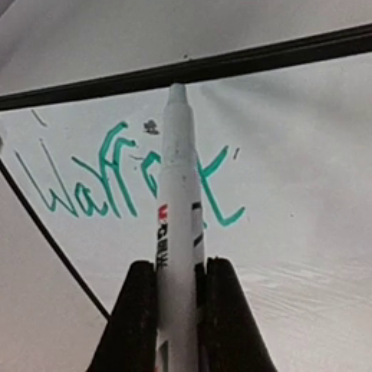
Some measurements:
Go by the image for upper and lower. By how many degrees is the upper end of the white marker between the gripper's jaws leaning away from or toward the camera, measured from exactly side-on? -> Away from the camera by 40 degrees.
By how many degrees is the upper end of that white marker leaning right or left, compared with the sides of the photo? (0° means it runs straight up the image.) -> Right by 1 degree.
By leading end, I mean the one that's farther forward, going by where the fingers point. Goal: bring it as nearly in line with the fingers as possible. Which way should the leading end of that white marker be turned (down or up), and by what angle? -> Turn it down by 4 degrees.
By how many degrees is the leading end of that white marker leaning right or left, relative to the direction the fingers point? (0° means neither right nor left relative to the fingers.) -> 0 degrees.
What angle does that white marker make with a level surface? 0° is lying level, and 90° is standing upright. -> 17 degrees.
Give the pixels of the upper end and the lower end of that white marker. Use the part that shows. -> (180, 85) and (177, 371)
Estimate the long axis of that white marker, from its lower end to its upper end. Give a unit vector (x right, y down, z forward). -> x=0.00, y=-0.75, z=0.66
